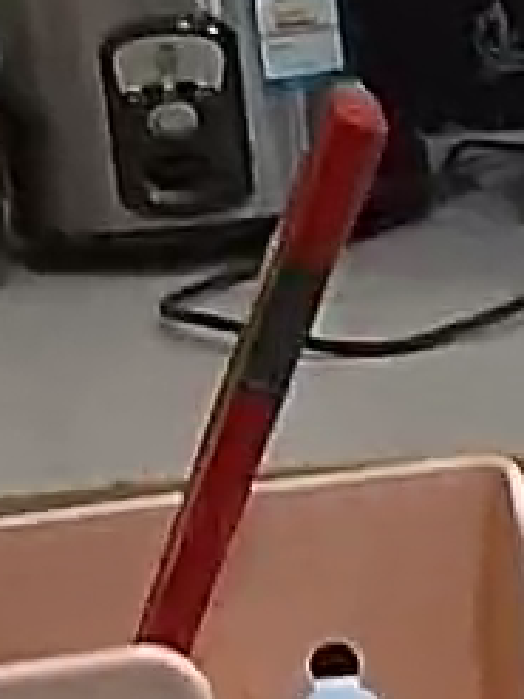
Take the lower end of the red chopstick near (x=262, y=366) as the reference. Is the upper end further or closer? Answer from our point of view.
closer

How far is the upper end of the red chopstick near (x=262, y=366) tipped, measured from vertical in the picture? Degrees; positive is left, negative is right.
-20

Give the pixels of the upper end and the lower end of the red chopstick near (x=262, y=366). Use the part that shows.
(x=366, y=86) and (x=161, y=650)

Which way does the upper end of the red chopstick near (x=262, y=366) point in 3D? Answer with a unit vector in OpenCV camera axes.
x=0.32, y=-0.91, z=-0.27

